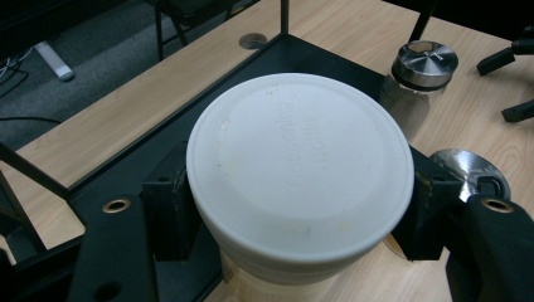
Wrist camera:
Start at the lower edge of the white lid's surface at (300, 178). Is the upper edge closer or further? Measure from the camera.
Further.

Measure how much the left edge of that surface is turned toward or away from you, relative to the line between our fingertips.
2 degrees toward me.

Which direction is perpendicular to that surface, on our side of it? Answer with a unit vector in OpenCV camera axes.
(0.03, -0.55, -0.83)

